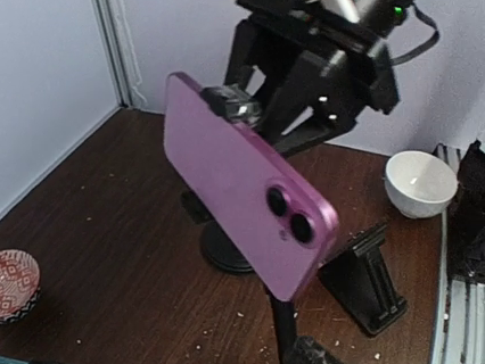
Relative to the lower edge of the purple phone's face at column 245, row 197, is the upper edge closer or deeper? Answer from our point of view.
closer
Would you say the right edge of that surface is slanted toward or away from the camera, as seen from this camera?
toward the camera
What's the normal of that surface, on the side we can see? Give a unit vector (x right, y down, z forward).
(-0.79, 0.25, -0.56)
